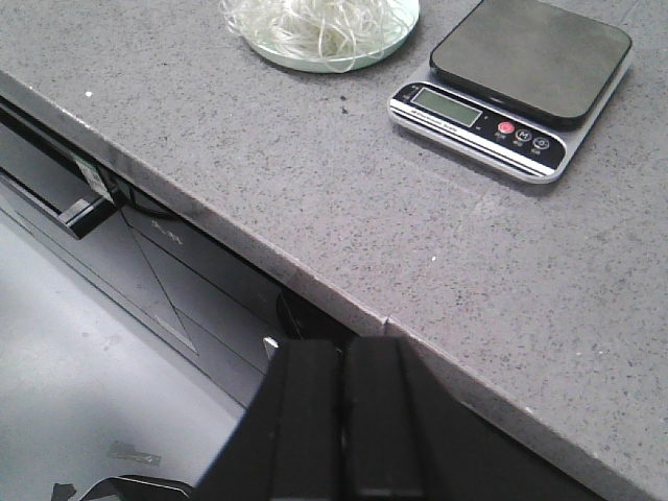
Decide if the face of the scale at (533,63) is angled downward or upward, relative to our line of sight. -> Up.
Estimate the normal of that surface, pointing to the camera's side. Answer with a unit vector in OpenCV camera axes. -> x=0.00, y=-0.56, z=-0.83
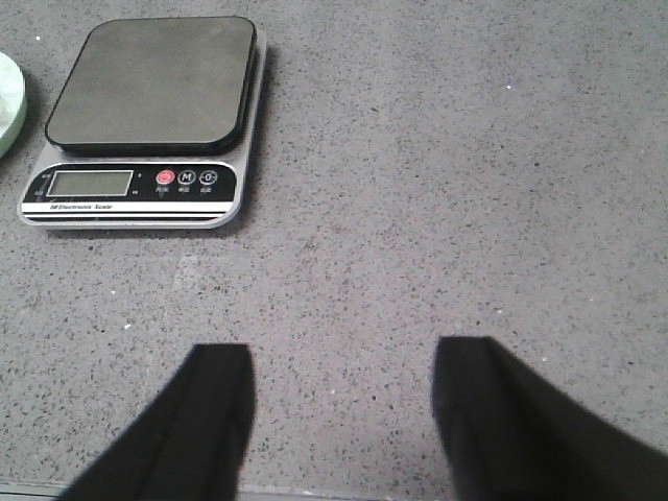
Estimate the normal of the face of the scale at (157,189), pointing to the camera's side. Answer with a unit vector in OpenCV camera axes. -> x=-0.06, y=-0.44, z=-0.90
